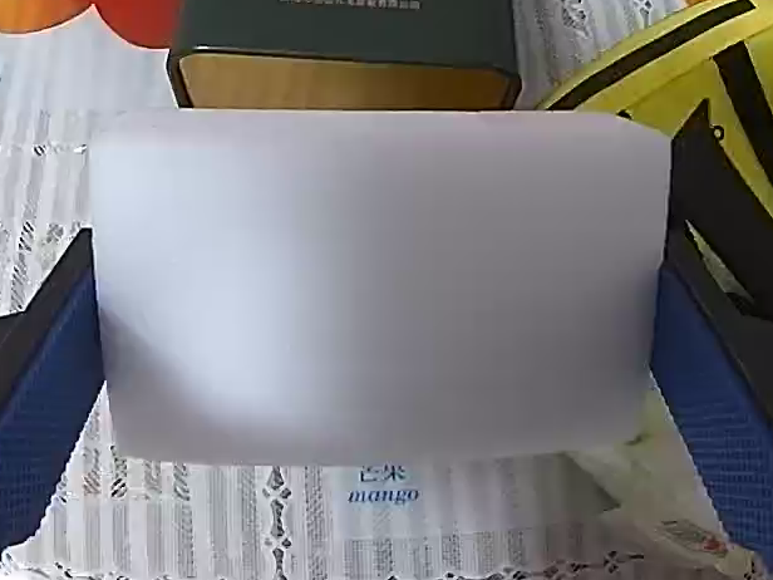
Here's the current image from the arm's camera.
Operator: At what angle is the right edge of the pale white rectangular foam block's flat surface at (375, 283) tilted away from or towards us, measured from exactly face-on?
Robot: 4° away from us
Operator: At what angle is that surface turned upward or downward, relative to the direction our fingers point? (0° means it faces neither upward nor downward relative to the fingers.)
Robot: 15° upward
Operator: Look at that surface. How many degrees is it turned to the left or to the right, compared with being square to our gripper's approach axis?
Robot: 3° to the right
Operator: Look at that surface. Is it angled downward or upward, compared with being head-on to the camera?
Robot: downward
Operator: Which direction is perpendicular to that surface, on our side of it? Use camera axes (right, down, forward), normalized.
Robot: [0.08, 0.33, -0.94]
